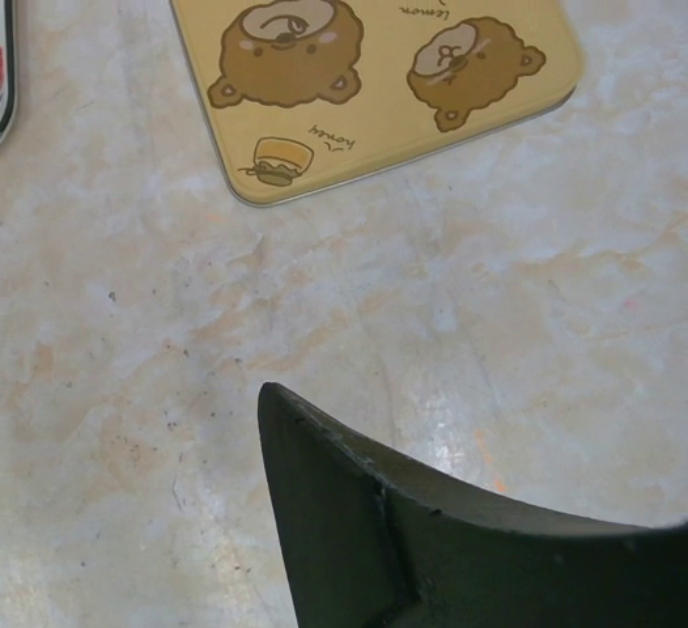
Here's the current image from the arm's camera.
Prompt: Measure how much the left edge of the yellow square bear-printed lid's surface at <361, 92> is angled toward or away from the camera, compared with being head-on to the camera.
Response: Toward the camera by 5°.

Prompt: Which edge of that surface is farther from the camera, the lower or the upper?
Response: The upper edge.

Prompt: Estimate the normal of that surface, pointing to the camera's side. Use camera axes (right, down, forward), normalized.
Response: (0.08, -0.18, -0.98)

